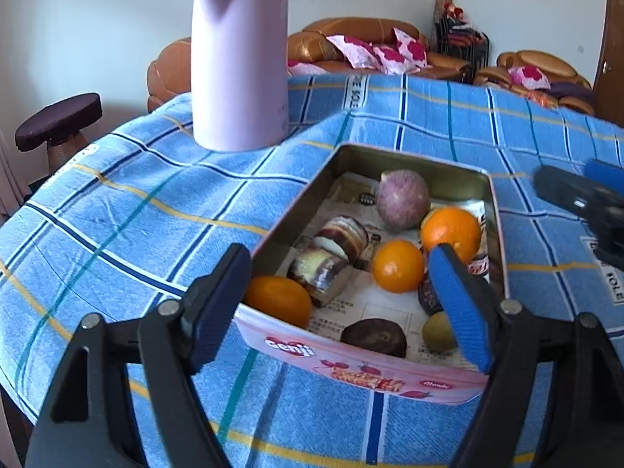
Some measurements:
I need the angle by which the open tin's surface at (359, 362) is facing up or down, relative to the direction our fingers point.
Down by 13°.
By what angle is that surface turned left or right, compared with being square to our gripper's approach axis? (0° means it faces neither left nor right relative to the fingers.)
Left by 20°.
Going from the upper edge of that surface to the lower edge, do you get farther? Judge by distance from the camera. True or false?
True.
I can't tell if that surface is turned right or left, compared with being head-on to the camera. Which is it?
Left.
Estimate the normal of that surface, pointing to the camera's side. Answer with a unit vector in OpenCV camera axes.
[-0.39, 0.61, -0.69]
